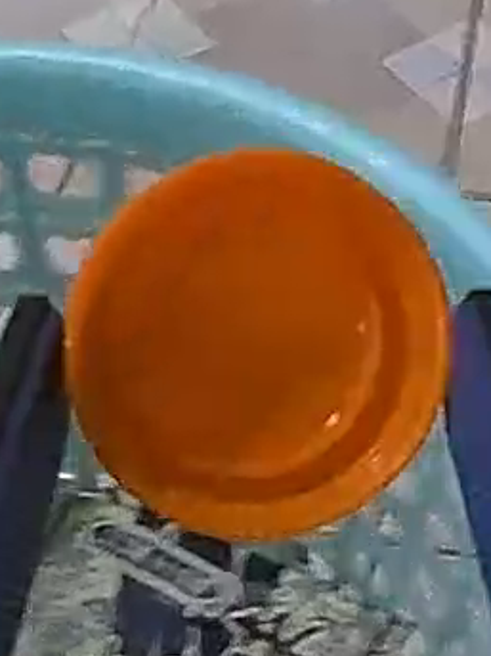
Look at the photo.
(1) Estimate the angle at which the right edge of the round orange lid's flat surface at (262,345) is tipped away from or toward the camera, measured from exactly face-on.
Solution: away by 9°
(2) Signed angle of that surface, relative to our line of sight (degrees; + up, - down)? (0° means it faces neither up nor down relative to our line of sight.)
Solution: -11
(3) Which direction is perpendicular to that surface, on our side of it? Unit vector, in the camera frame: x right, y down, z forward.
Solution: x=0.13, y=0.17, z=-0.98
